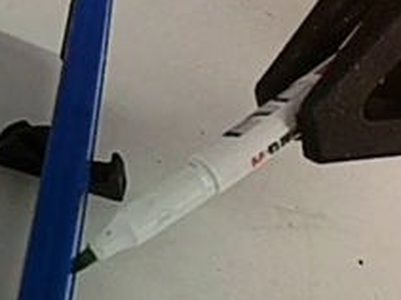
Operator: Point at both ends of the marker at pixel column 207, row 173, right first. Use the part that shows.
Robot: column 337, row 72 and column 75, row 271
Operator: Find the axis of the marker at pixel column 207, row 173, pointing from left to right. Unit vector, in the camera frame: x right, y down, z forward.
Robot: [0.75, -0.56, 0.35]
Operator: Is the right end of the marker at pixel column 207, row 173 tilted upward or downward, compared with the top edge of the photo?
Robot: up
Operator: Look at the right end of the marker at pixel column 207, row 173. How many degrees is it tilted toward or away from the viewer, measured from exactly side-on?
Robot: away by 21°
